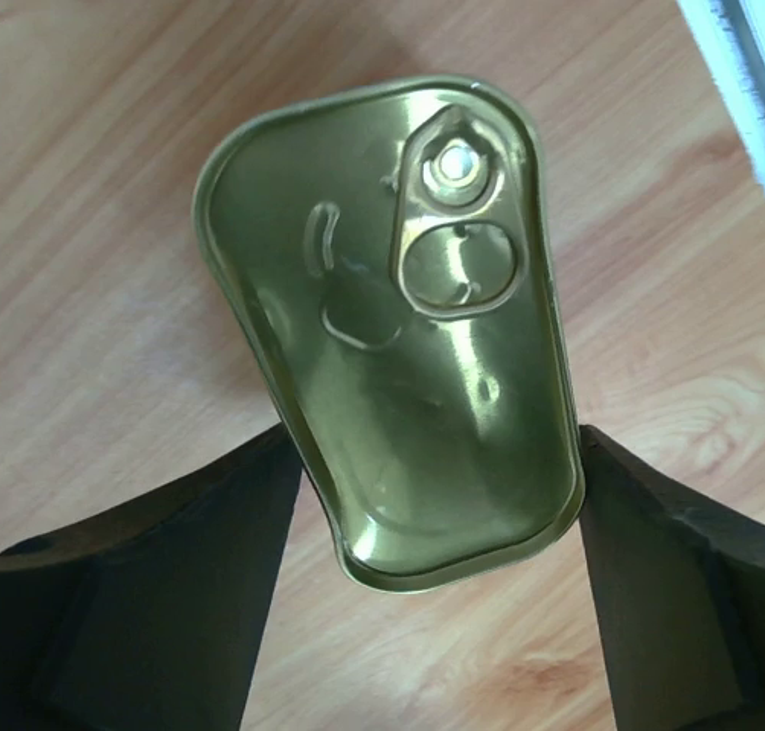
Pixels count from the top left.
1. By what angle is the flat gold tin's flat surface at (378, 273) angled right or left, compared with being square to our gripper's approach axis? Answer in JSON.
{"direction": "right", "degrees": 11}
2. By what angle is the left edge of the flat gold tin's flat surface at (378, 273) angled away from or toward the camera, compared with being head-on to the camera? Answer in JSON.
{"direction": "toward", "degrees": 2}
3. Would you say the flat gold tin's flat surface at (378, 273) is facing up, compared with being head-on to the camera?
Nope.
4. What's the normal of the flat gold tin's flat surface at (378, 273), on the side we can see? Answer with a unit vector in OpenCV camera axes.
[0.05, 0.38, -0.92]
